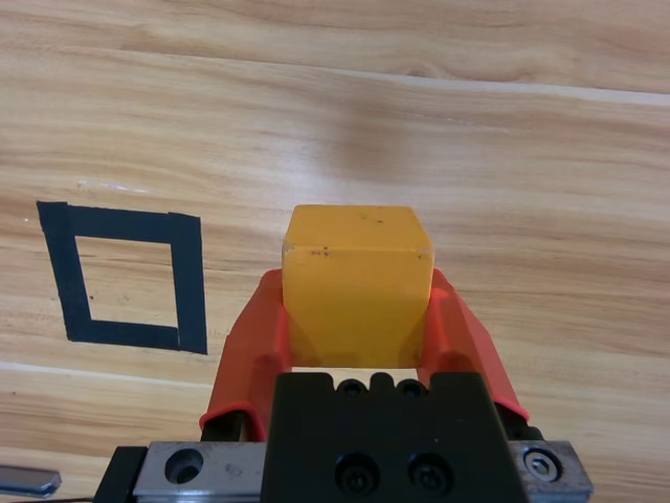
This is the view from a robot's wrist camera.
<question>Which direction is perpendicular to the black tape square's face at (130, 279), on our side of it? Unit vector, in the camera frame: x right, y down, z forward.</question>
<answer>(-0.06, 0.39, -0.92)</answer>
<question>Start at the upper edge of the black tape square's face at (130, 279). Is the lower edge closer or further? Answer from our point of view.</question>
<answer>Further</answer>
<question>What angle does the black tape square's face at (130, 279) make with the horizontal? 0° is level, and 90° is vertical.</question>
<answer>0 degrees</answer>
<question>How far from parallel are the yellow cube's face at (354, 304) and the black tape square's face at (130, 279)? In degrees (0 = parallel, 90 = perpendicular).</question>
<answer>3 degrees</answer>
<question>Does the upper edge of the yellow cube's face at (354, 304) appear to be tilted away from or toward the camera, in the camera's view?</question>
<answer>Toward the camera</answer>
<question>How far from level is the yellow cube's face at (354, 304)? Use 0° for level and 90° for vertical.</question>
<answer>3 degrees</answer>
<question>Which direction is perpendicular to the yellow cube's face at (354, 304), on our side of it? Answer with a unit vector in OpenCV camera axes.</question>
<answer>(-0.01, 0.39, -0.92)</answer>
